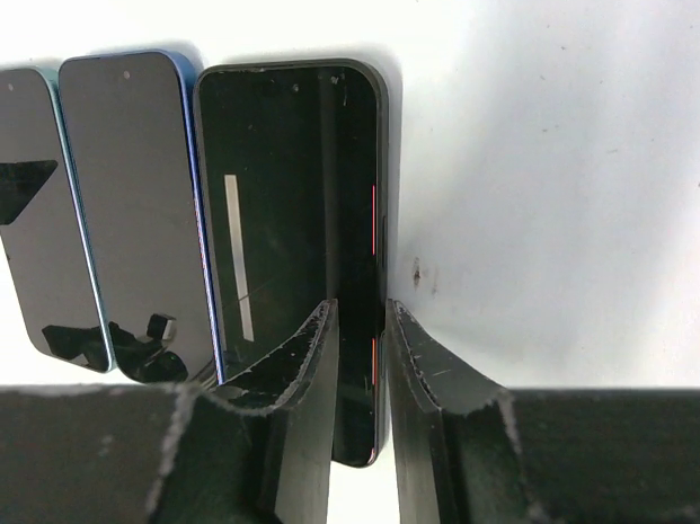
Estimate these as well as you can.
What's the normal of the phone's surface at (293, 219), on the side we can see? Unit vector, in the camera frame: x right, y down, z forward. x=-0.44, y=0.31, z=-0.84
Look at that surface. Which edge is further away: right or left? Left
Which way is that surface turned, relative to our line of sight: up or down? Down
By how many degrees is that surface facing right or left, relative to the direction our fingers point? Left by 27°
